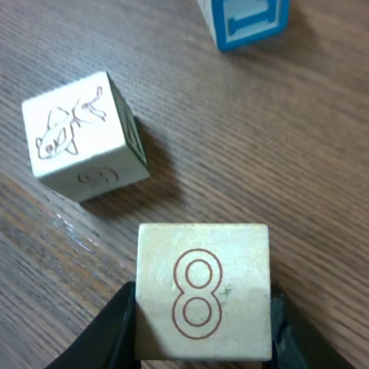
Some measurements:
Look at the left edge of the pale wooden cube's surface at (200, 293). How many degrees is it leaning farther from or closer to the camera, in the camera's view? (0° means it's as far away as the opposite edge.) farther by 3°
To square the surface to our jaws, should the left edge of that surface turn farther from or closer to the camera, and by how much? turn it closer to the camera by 2°
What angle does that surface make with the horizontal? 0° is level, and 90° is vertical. 8°
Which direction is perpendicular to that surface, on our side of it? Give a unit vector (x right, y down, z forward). x=-0.09, y=-0.21, z=-0.97
